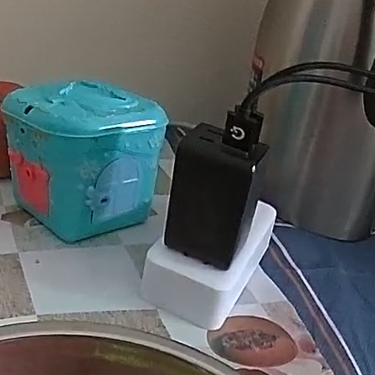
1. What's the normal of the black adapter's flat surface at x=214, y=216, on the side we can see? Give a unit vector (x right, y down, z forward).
(-0.32, 0.40, -0.86)
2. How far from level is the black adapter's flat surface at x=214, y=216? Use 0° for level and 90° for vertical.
89°
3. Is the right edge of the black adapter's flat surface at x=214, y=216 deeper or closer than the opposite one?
Closer
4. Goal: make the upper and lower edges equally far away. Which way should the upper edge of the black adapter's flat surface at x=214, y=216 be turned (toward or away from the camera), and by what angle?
Turn it away from the camera by 28°
